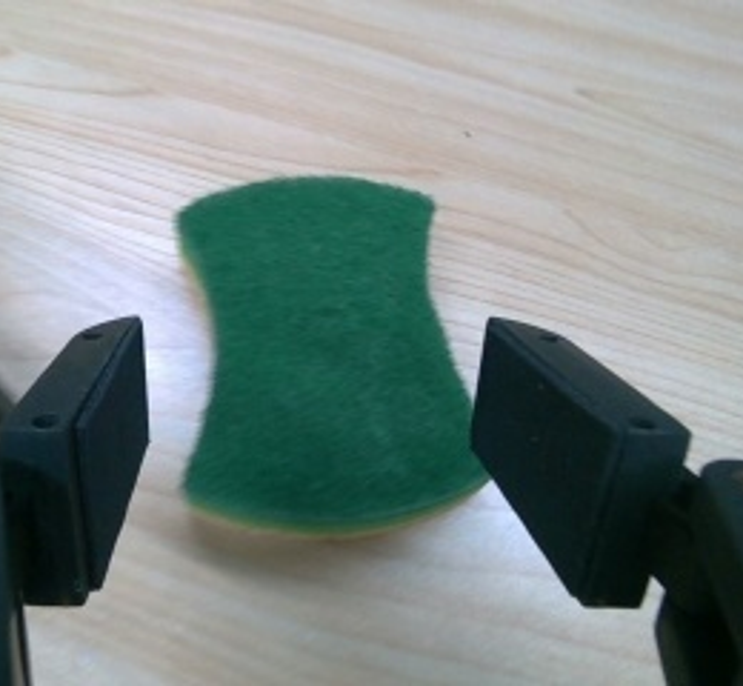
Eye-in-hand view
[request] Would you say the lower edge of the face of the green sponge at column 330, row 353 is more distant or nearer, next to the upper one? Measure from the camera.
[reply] nearer
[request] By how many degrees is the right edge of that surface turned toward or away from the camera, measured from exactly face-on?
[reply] 6° away from the camera
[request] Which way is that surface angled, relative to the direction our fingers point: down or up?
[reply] up
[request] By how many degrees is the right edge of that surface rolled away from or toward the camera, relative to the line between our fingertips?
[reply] 1° toward the camera
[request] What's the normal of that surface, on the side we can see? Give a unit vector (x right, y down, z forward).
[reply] x=0.15, y=-0.45, z=-0.88
